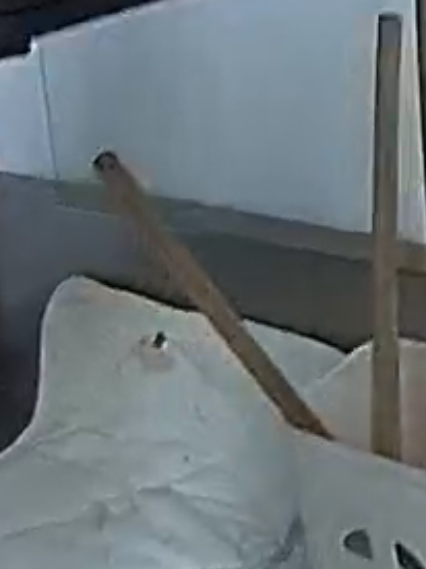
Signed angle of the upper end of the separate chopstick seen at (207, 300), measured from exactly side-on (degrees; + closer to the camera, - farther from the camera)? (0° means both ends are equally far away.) 16
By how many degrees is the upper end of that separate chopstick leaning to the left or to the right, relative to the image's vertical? 38° left
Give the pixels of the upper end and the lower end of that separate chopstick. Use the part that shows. (98, 155) and (322, 442)
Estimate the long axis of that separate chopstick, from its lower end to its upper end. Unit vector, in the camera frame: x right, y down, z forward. (-0.61, -0.75, -0.27)
